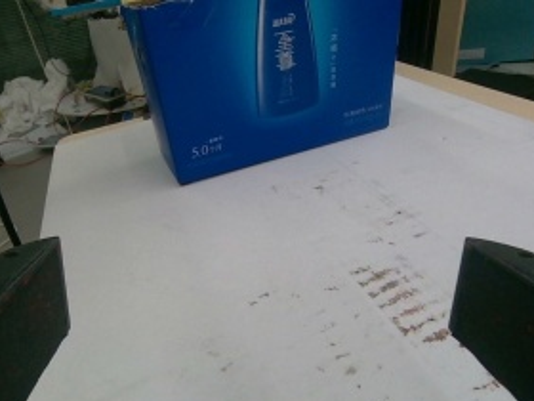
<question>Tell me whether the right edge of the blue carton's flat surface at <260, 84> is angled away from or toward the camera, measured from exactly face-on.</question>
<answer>Away.</answer>
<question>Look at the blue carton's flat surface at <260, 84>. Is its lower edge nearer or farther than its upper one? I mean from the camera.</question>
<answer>Farther.</answer>
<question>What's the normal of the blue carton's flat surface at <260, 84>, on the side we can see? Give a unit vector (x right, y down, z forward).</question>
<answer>(0.39, 0.47, -0.80)</answer>
